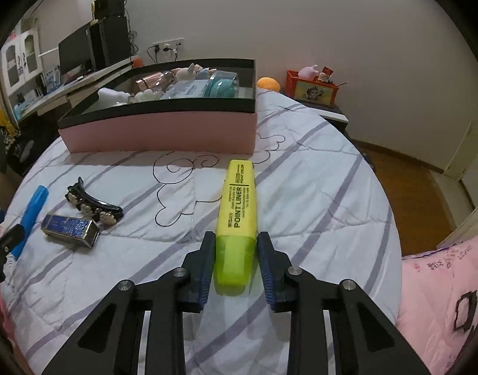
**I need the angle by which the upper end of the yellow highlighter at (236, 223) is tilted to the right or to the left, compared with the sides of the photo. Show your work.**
Ends: upper (240, 160); lower (232, 286)
Result: 4 degrees right.

